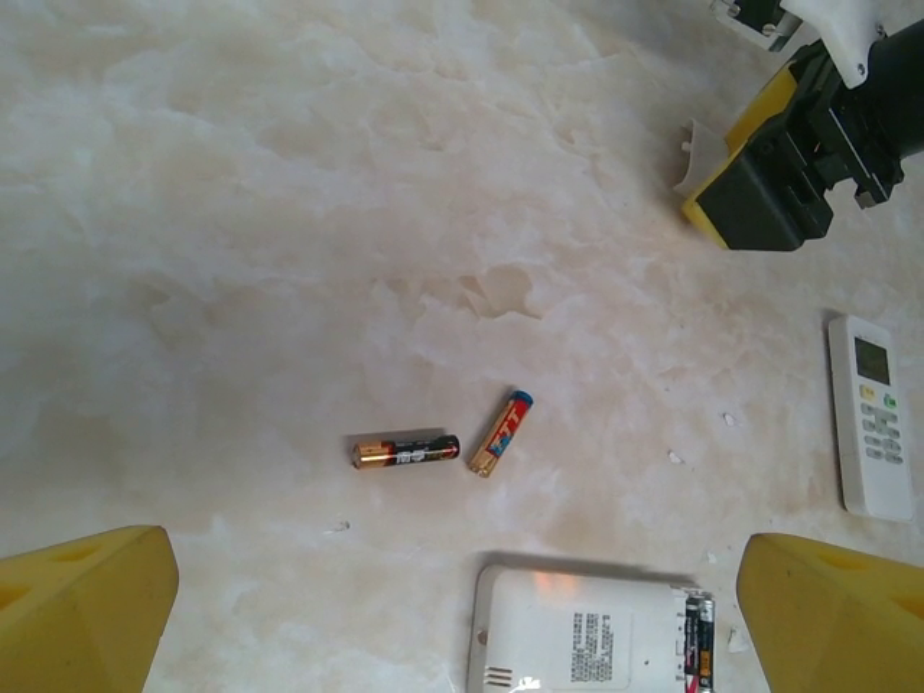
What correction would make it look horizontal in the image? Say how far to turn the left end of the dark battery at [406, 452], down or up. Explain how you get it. Ends: left [352, 457]; right [459, 447]
Result: turn it up by 5 degrees
